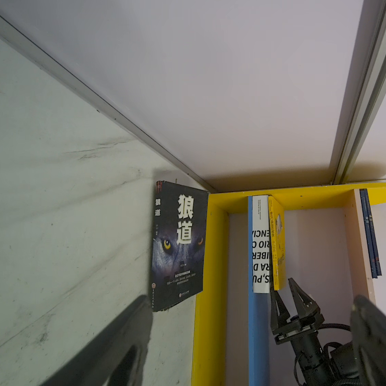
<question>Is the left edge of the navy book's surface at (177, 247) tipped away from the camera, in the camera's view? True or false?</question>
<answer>False.</answer>
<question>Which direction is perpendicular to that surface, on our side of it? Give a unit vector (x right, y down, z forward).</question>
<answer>(0.82, -0.05, -0.57)</answer>
